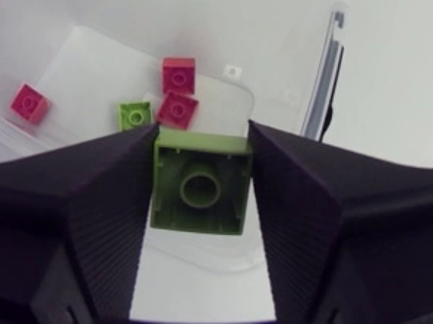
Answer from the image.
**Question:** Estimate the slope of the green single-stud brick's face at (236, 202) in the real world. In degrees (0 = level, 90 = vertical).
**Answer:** 32 deg.

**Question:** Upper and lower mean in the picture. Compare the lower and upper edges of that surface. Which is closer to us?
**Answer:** The upper edge.

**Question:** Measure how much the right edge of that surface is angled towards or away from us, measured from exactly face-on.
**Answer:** 5 deg away from us.

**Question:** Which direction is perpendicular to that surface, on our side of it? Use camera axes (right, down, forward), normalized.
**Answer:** x=0.01, y=0.39, z=-0.92

